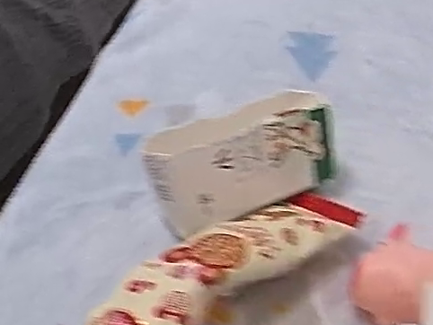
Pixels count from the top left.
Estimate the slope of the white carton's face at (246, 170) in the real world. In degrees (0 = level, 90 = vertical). 63°.
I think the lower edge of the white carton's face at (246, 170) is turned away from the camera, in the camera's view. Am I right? Yes.
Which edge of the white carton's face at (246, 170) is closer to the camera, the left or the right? Left.
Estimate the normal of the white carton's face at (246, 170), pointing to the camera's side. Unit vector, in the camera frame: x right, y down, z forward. [0.48, 0.21, -0.85]
